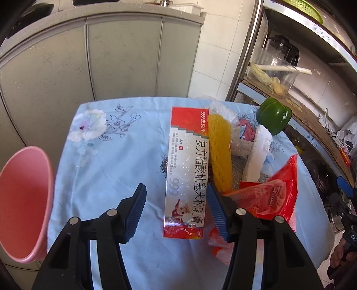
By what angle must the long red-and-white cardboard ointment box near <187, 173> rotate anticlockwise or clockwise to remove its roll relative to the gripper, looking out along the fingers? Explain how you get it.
Ends: upper <190, 107>; lower <182, 239>
Axis, lower to upper (right, down, forward): [0.06, -0.97, 0.24]
Fingers: [-0.02, -0.22, 0.98]
Result: Turn it 4° anticlockwise

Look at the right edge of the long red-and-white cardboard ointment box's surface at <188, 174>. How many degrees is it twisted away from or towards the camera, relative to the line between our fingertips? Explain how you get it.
Normal (right, down, forward): [-0.11, -0.24, -0.96]
Line between the fingertips: [1.00, 0.01, 0.02]
Result: 8° towards the camera

